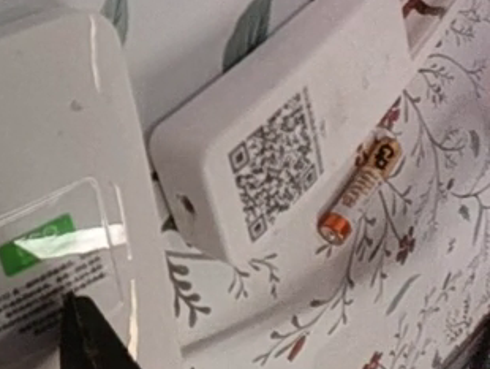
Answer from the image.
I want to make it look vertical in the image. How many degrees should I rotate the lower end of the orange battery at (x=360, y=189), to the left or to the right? turn it 36° to the right
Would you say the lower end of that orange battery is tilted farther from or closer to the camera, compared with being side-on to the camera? closer to the camera
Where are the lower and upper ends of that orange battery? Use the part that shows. (x=323, y=238) and (x=395, y=140)
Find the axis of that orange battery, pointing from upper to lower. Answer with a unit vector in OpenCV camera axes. [-0.64, 0.66, -0.40]
